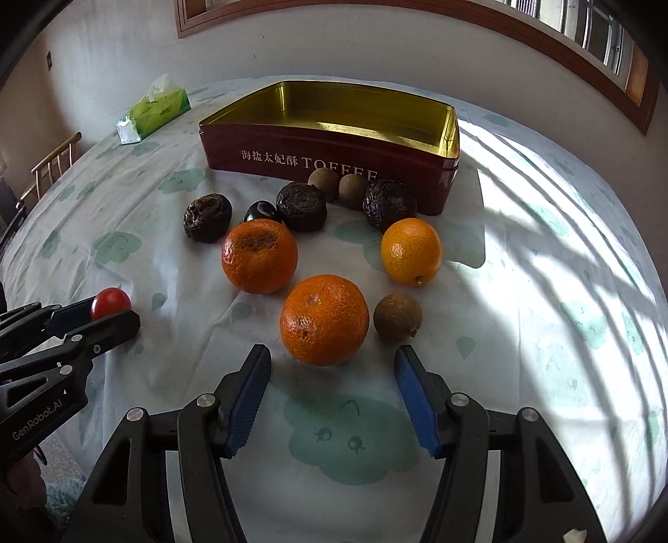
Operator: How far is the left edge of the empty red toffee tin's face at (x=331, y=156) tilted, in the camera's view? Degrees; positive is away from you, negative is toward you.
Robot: 21
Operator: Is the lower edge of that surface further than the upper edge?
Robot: Yes.
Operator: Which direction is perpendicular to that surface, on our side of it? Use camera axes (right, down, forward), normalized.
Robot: x=-0.32, y=0.75, z=-0.58
